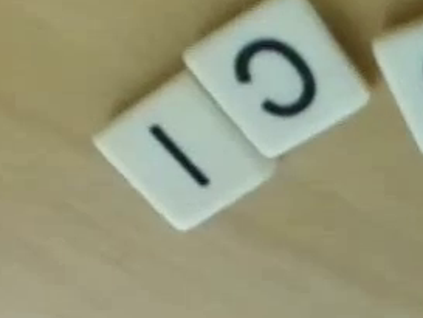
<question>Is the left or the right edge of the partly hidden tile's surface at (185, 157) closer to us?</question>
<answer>right</answer>
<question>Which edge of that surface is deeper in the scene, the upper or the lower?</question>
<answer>lower</answer>
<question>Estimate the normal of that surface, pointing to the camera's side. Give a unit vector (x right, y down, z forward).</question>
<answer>(-0.32, 0.44, -0.84)</answer>
